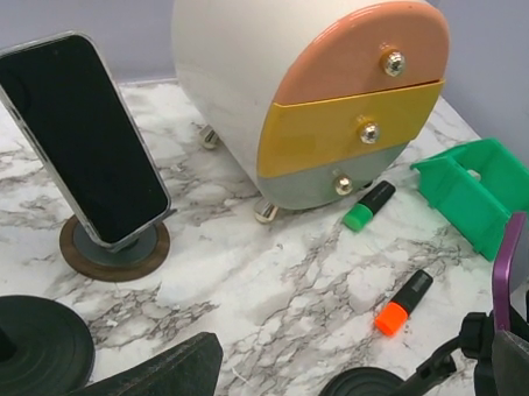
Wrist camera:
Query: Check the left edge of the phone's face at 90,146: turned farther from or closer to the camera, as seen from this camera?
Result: closer to the camera
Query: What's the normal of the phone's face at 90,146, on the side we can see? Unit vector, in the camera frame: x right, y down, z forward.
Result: [0.71, 0.11, -0.69]
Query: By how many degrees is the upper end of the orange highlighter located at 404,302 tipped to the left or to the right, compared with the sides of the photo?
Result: to the right by 38°
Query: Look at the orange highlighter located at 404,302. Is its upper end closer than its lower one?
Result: nope
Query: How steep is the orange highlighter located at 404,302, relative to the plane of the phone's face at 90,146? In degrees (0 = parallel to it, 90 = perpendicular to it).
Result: 1°
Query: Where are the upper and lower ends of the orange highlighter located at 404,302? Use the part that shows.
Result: 426,273 and 381,331
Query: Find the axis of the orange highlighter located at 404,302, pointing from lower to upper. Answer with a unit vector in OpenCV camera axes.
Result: [0.65, -0.44, 0.62]
